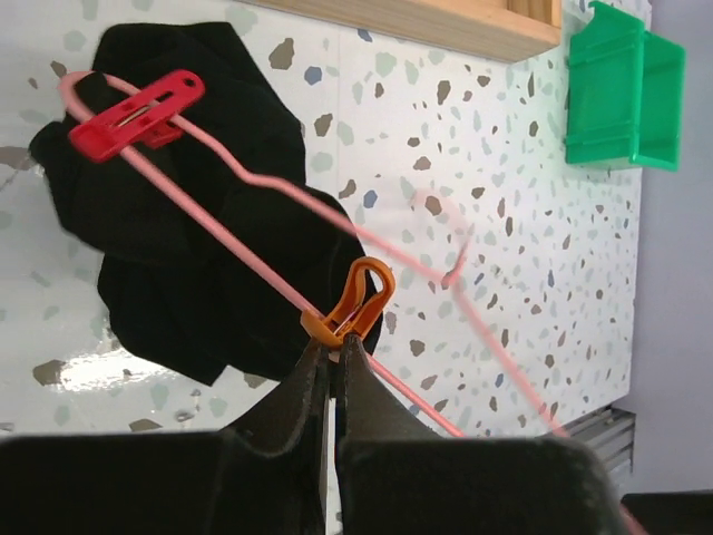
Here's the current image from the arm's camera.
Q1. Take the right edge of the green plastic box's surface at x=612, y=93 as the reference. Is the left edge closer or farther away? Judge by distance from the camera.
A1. farther away

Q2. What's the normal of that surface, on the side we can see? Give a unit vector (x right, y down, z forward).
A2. [-0.89, 0.04, -0.46]

